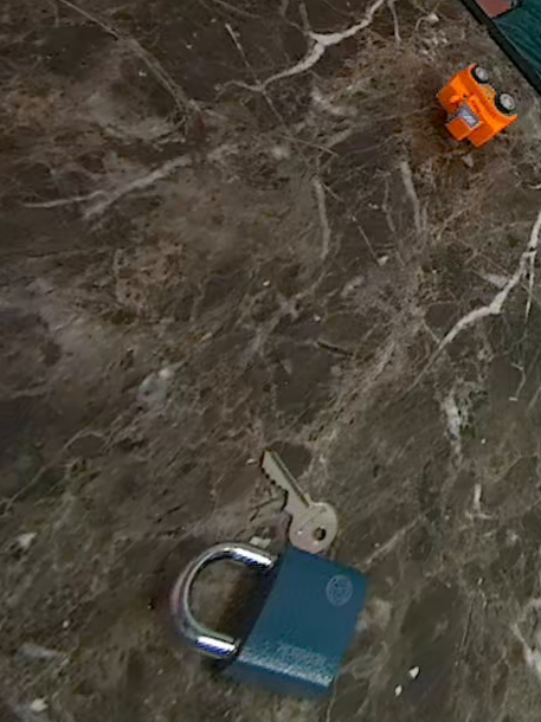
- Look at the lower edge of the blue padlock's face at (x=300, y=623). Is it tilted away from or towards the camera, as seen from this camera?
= towards the camera
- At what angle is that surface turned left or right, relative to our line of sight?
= 29° right
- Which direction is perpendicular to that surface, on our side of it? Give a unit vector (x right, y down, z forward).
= (0.45, -0.38, -0.81)
